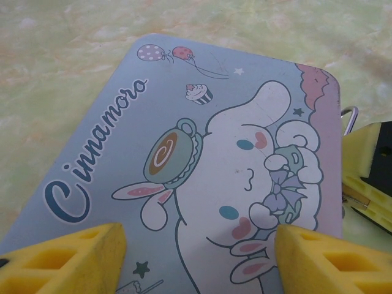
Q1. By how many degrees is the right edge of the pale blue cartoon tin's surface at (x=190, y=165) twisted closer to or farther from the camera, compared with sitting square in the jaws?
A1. 2° farther

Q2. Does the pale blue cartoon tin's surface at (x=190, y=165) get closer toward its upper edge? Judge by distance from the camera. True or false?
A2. False

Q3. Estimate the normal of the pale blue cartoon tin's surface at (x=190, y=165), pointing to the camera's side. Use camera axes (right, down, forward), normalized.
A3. x=0.03, y=-0.49, z=-0.87

